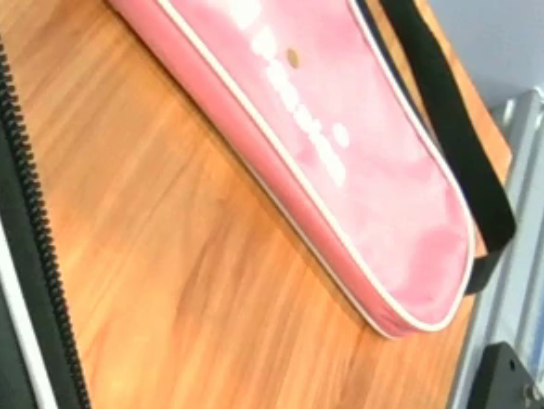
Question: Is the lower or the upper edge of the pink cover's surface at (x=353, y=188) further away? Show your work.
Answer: Normal (right, down, forward): [0.75, -0.36, -0.55]
Result: the upper edge

